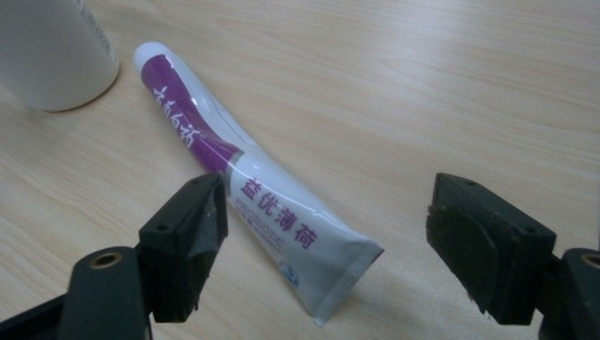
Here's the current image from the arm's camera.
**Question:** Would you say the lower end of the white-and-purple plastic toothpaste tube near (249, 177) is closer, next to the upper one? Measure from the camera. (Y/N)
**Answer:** Y

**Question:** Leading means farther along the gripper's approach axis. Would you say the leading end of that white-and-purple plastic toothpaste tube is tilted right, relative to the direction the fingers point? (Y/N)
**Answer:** N

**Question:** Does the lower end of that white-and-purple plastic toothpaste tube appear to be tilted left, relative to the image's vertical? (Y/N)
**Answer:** N

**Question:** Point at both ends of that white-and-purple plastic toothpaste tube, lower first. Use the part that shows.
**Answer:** (351, 297) and (140, 46)

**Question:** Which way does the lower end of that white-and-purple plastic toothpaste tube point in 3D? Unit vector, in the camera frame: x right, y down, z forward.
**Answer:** x=0.61, y=0.62, z=-0.48

